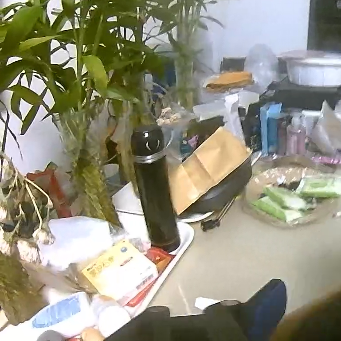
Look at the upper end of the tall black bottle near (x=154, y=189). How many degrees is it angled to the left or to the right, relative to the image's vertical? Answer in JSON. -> {"direction": "left", "degrees": 10}
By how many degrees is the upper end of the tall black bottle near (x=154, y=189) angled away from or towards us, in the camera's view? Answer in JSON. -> {"direction": "towards", "degrees": 25}
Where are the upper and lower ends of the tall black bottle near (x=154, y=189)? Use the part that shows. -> (x=145, y=125) and (x=167, y=252)
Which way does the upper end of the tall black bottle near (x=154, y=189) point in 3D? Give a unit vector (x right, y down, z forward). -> [-0.14, -0.92, -0.36]
